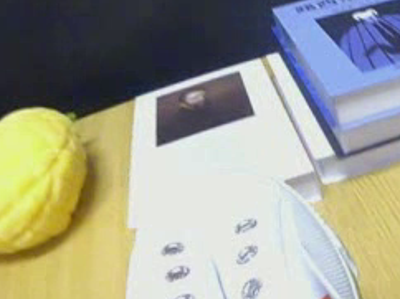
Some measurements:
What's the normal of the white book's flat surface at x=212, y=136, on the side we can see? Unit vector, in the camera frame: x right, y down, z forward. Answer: (-0.34, -0.79, -0.52)
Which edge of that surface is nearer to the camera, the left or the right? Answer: right
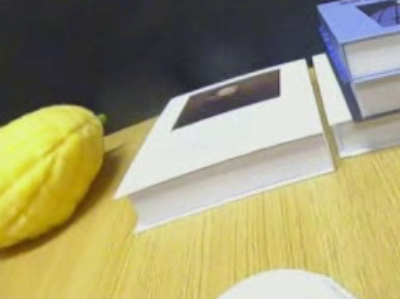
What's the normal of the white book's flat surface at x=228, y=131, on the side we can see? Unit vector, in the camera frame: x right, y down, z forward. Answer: (-0.39, -0.86, -0.33)
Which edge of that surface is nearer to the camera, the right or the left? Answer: right
